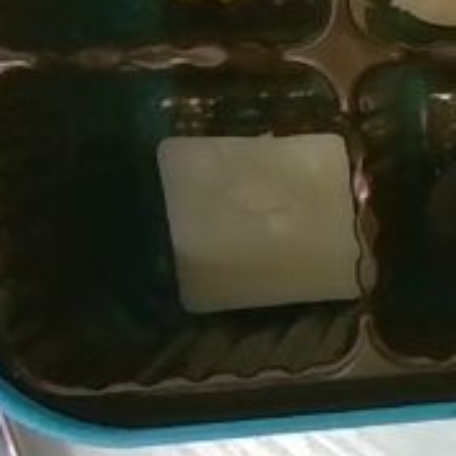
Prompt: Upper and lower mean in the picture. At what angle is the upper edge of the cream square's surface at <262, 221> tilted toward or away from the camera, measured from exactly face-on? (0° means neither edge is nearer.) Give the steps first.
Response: Normal (right, down, forward): [-0.22, 0.12, -0.97]
Result: 7 degrees toward

